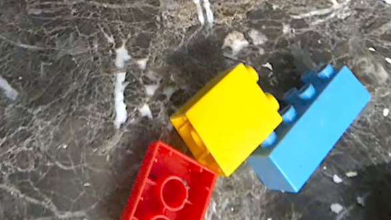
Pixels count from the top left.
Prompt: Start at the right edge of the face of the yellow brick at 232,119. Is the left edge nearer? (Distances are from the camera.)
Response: Yes.

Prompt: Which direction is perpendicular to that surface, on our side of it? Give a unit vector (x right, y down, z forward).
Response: [0.29, -0.08, -0.95]

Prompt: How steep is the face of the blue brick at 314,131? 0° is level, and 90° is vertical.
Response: 0 deg.

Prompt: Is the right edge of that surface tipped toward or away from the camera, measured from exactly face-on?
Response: Away.

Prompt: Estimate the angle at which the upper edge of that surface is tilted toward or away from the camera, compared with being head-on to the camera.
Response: Away by 5 deg.

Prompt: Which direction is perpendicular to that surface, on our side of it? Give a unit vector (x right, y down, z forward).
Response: [0.29, -0.09, -0.95]

